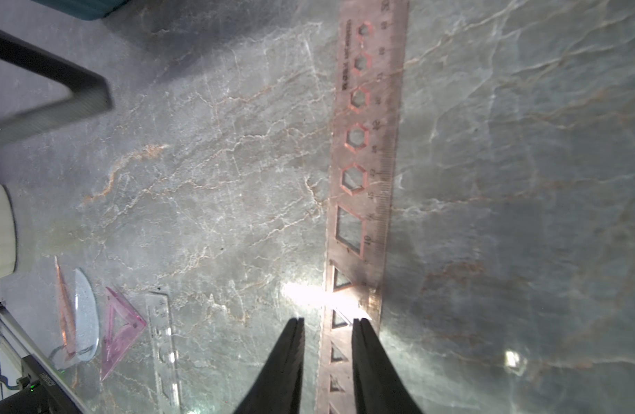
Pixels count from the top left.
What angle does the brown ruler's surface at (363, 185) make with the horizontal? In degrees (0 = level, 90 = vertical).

0°.

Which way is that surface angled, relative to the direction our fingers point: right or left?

Left.

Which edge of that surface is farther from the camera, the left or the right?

Left.

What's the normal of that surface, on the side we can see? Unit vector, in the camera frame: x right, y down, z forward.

(-0.46, 0.08, -0.88)

